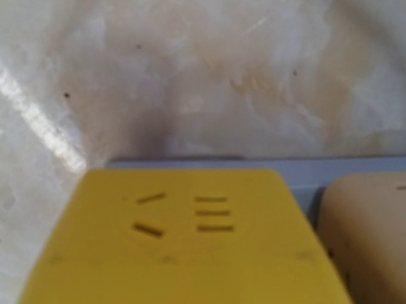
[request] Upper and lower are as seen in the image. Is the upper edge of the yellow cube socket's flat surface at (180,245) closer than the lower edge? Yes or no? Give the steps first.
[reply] Normal (right, down, forward): (0.04, -0.93, -0.38)
Result: No.
